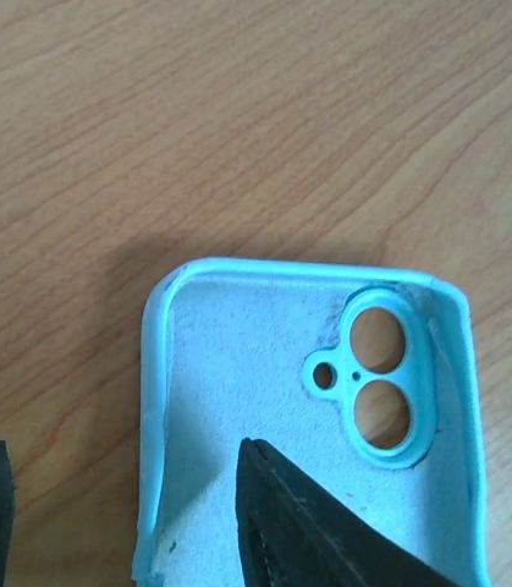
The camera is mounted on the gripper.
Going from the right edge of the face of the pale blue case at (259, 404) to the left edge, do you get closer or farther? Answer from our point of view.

closer

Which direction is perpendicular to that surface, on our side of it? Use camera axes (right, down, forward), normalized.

(0.45, -0.12, -0.89)

